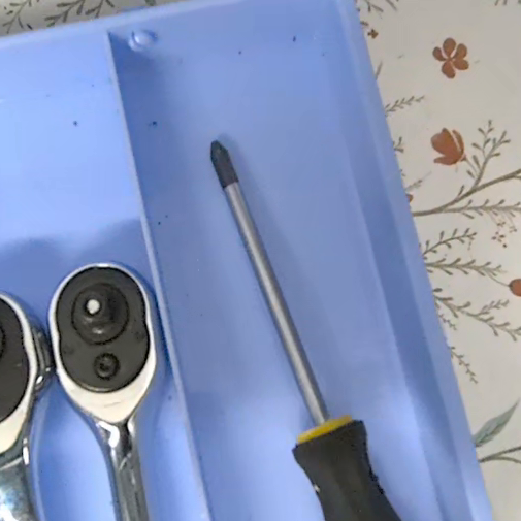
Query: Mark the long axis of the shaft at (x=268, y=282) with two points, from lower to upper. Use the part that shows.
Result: (x=322, y=422) and (x=214, y=141)
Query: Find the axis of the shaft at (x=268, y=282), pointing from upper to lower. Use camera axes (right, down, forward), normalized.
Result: [0.37, 0.90, -0.24]
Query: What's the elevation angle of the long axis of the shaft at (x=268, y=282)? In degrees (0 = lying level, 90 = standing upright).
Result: 3°
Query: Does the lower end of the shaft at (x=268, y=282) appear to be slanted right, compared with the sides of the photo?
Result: yes
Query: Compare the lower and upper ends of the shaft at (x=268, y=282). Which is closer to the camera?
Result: lower
